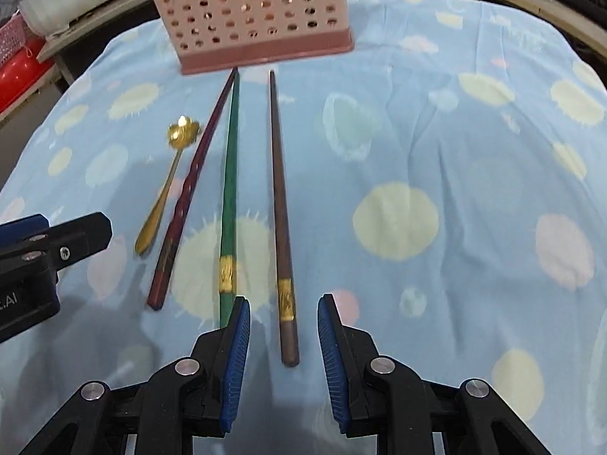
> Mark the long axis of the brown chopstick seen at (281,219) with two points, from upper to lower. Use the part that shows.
(271,71) and (290,367)
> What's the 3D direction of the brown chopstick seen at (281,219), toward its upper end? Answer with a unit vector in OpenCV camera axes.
(-0.09, -0.82, 0.56)
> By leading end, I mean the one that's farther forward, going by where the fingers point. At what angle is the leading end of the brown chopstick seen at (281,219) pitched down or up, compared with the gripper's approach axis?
41 degrees up
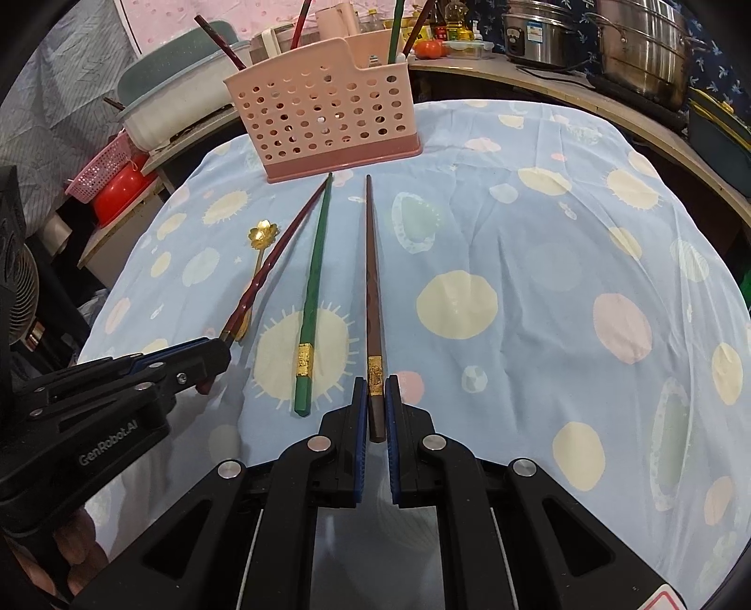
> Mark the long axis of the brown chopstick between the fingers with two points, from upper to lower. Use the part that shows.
(369,175) and (378,442)
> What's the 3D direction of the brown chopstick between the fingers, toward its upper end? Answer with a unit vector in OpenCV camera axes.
(-0.03, -0.73, 0.68)
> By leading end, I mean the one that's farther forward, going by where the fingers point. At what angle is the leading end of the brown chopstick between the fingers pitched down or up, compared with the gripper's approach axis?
34 degrees up
